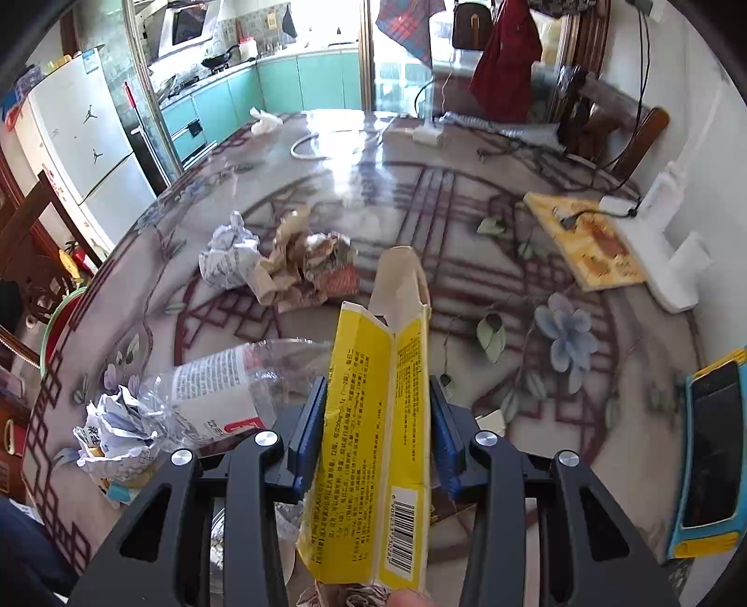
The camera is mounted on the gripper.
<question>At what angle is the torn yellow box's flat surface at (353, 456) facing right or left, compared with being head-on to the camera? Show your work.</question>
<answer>Normal (right, down, forward): [0.39, -0.48, -0.78]
Result: 19° right</answer>
